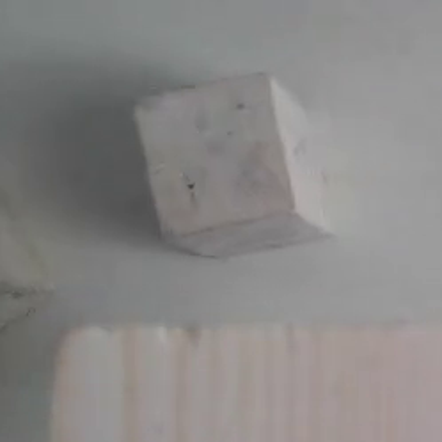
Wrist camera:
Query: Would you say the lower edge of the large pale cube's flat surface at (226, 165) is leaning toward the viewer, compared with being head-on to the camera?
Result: Yes.
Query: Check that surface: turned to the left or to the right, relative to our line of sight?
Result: Left.
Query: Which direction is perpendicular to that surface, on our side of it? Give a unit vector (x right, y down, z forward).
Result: (-0.37, -0.19, -0.91)
